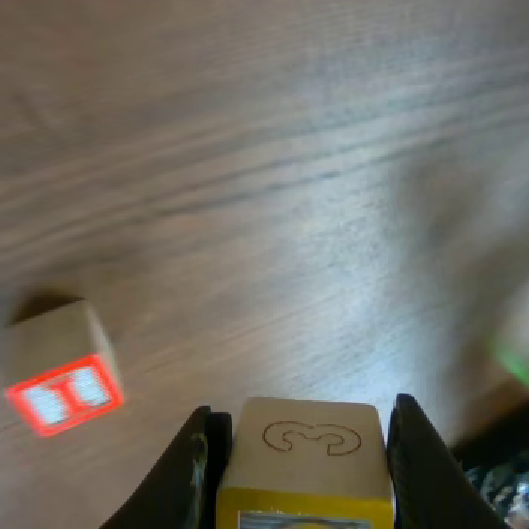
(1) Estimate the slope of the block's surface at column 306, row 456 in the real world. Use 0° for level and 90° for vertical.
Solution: 77°
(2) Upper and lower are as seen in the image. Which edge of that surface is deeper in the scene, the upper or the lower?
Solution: upper
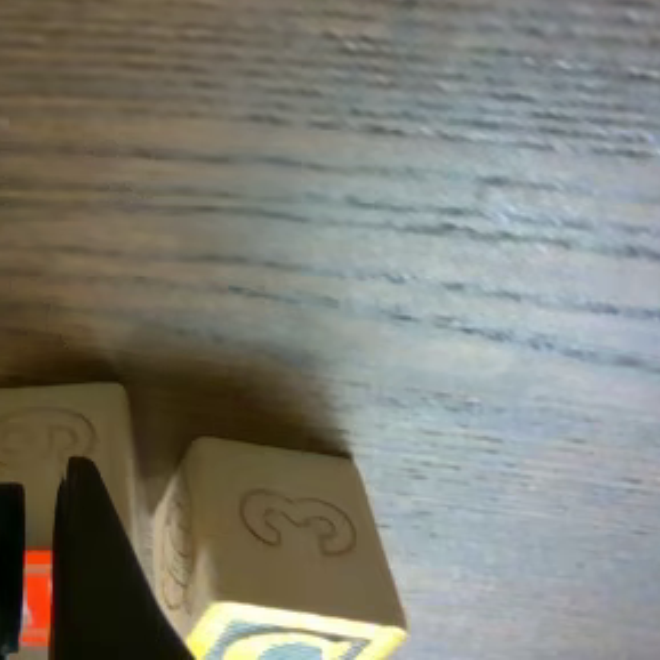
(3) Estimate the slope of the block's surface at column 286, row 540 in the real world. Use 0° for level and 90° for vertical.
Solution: 90°
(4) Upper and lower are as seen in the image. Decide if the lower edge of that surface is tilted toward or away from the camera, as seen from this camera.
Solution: toward
